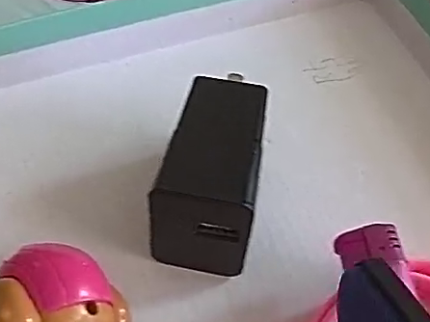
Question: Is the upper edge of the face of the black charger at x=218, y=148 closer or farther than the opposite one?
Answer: Farther.

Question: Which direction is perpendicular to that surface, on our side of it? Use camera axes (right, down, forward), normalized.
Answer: [0.05, -0.64, -0.77]

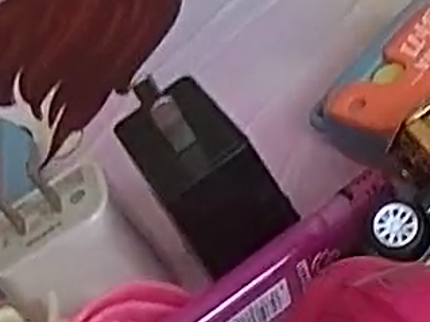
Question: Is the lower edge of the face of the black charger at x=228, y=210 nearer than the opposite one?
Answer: No.

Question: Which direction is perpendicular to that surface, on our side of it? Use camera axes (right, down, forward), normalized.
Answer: [0.40, 0.50, -0.77]

